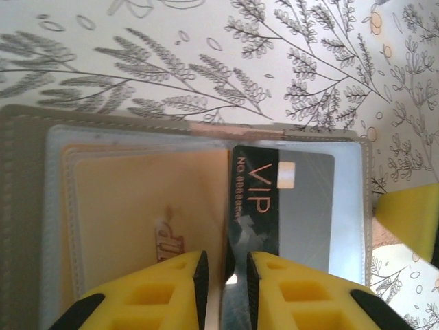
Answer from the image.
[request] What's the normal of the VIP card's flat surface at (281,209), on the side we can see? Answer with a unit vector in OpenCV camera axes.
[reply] x=0.45, y=0.02, z=-0.89
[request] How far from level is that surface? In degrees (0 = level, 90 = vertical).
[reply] 2 degrees
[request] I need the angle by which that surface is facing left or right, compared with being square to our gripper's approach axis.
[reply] right by 30 degrees
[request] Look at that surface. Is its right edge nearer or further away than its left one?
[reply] further away
